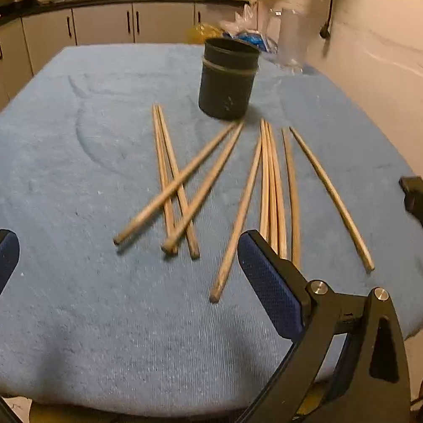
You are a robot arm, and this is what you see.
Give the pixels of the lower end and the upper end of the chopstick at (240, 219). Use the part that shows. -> (211, 302) and (260, 133)
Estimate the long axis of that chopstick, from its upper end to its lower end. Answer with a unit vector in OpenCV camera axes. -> [-0.28, 0.69, -0.67]
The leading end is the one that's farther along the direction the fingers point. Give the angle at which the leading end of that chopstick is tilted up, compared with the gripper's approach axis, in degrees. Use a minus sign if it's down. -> 24
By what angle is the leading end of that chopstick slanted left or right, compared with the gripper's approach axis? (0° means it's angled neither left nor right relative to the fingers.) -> 32 degrees right
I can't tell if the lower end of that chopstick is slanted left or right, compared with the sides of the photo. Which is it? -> Left
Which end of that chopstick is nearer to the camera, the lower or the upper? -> Lower
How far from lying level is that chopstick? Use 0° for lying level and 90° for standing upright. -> 2 degrees
